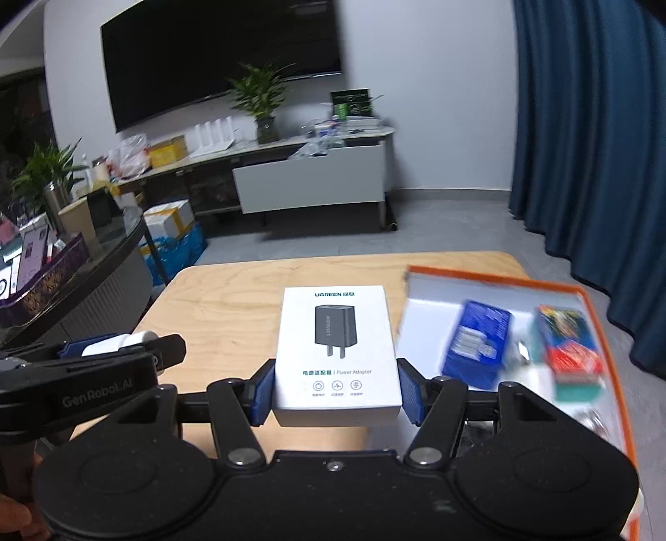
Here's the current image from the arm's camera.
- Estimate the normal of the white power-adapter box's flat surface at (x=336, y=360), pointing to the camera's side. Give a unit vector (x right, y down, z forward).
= [-0.03, -0.72, -0.69]
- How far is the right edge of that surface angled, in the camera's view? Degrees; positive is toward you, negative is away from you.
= 1
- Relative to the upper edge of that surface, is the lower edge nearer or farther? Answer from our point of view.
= nearer
